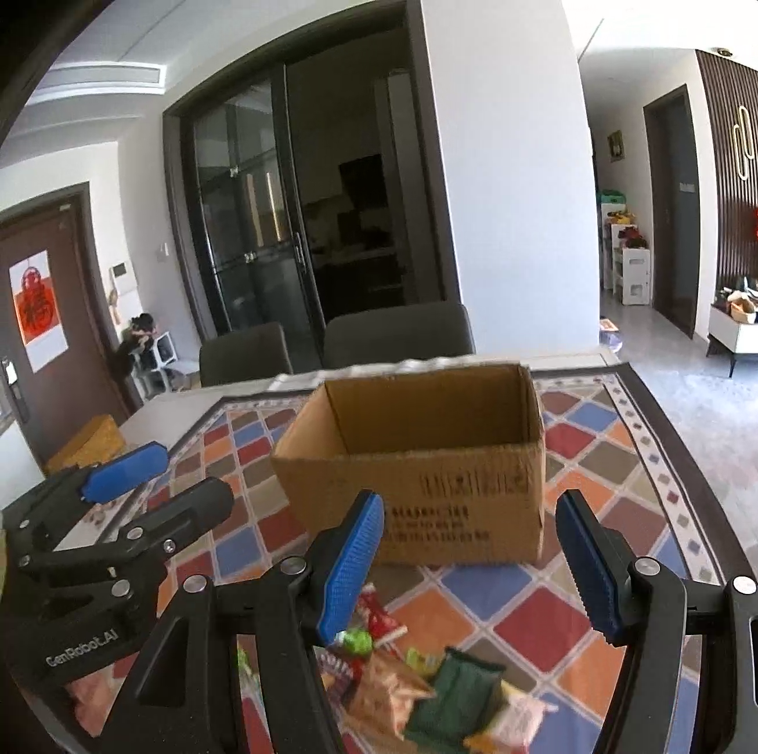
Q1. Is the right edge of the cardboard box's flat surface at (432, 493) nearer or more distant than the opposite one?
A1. Nearer.

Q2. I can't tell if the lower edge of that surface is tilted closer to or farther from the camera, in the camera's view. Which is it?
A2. Farther from the camera.

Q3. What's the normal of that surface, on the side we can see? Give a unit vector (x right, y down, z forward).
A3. x=-0.26, y=0.47, z=-0.85

